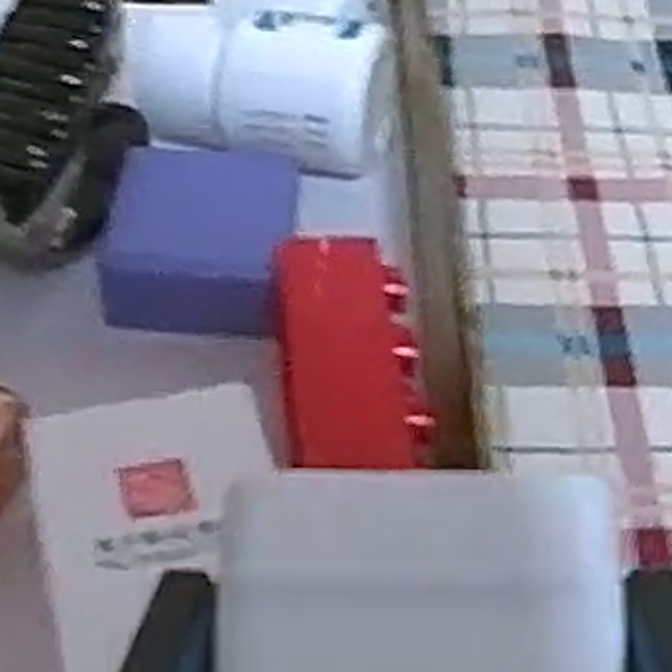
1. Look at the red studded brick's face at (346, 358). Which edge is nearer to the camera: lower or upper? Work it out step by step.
Normal (right, down, forward): [0.03, -0.67, -0.74]
Result: lower
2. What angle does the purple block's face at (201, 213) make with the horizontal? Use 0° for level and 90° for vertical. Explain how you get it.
Normal (right, down, forward): [0.06, -0.65, -0.76]
Up: [0.01, -0.69, -0.73]
Result: 4 deg
